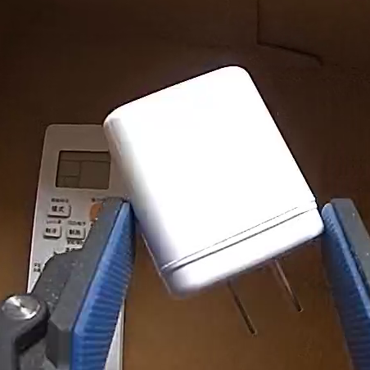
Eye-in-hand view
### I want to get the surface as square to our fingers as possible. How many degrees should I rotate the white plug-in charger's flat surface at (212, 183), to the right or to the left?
turn it 7 degrees left

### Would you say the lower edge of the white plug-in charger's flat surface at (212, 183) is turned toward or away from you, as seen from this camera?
toward

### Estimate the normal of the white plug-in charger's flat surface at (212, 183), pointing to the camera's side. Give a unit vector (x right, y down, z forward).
x=0.01, y=-0.22, z=-0.98

